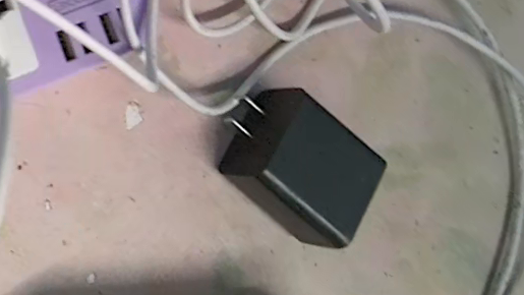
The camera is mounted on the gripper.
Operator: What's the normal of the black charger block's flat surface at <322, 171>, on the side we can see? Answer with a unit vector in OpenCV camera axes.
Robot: (0.68, 0.00, -0.74)
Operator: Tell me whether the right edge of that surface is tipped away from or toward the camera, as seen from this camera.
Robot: Away
